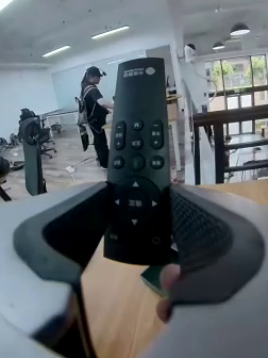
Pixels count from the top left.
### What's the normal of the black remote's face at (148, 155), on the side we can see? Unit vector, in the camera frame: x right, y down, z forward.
x=-0.14, y=0.04, z=-0.99

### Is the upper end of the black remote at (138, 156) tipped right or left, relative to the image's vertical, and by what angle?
0°

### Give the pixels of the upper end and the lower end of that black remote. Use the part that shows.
(139, 57) and (138, 265)

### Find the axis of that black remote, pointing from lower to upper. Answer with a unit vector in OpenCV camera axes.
x=0.01, y=-1.00, z=-0.03

